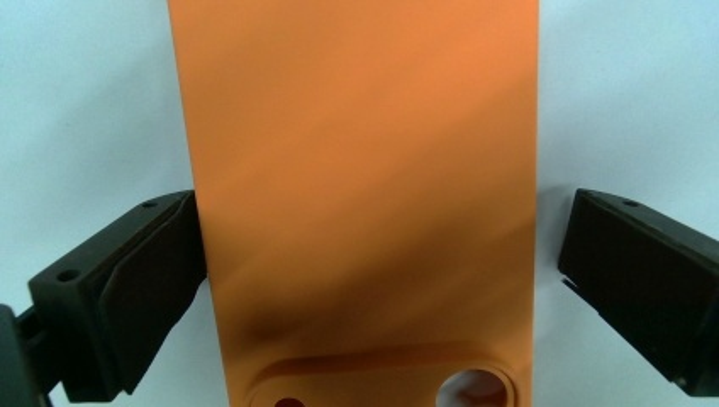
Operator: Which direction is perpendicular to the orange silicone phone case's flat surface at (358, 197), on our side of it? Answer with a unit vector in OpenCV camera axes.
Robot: (0.01, 0.22, -0.97)
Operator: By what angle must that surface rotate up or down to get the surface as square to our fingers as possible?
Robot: Turn it down by 5°
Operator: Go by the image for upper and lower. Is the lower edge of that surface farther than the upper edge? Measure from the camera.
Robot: Yep
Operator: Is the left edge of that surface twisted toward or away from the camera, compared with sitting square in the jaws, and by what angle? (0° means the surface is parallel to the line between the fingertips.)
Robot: Toward by 1°
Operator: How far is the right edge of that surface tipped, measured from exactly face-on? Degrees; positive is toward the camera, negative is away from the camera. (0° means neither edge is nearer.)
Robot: 0
